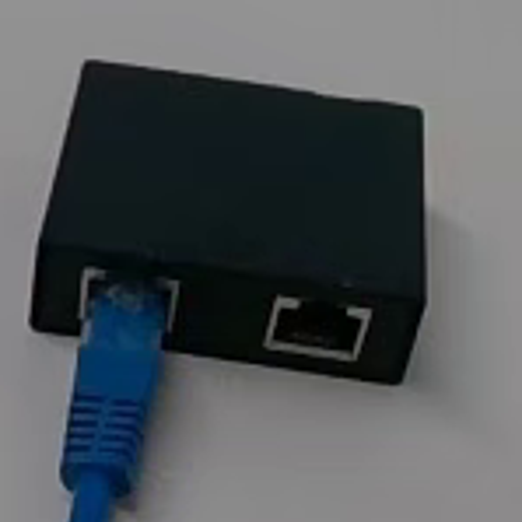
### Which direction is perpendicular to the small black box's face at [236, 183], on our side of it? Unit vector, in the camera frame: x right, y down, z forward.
[0.16, -0.72, -0.68]

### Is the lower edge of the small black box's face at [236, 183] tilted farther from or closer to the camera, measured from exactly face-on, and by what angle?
Closer to the camera by 50 degrees

